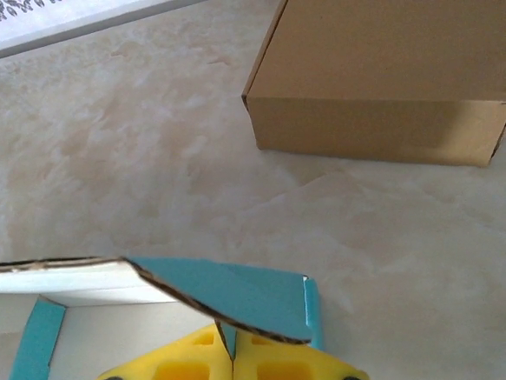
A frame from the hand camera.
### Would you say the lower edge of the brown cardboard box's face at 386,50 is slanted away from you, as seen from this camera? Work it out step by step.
Normal (right, down, forward): [-0.30, -0.50, -0.81]
Result: no

